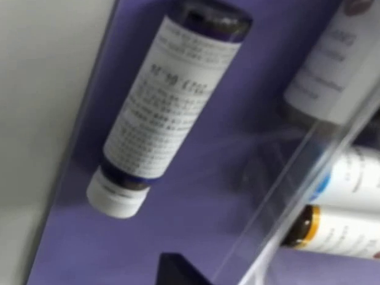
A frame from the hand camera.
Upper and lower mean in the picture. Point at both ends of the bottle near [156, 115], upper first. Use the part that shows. [218, 0] and [103, 212]
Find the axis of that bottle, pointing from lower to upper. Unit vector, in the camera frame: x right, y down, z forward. x=0.45, y=-0.79, z=-0.42
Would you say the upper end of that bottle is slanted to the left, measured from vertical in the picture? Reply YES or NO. NO
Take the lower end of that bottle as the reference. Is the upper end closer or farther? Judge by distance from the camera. Closer
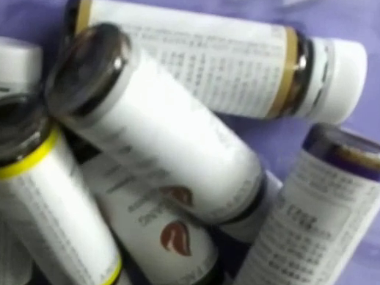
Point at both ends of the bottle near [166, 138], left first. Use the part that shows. [64, 50] and [267, 224]
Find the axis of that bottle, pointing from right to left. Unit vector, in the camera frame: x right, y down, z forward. x=-0.60, y=-0.53, z=-0.60
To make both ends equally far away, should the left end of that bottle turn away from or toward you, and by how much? Turn it 37 degrees away from me
